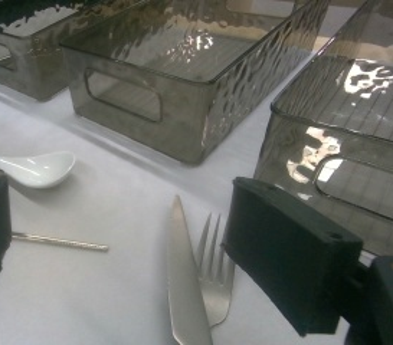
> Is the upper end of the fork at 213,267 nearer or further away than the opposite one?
further away
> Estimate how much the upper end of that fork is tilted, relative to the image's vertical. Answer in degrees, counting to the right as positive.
-8
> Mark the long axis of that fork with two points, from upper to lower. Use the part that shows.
206,215 and 222,326
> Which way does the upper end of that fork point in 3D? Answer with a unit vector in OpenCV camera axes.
x=-0.09, y=-0.71, z=0.70
